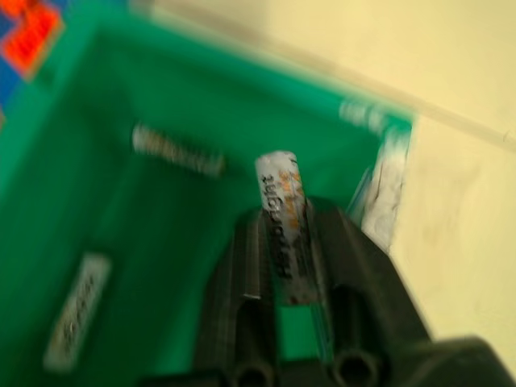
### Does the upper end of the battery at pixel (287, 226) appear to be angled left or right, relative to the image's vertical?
Left.

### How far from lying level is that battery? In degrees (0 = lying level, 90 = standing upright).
3 degrees.

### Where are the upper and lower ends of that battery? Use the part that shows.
(276, 151) and (298, 304)

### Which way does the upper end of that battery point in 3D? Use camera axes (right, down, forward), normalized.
x=-0.14, y=-0.98, z=0.11

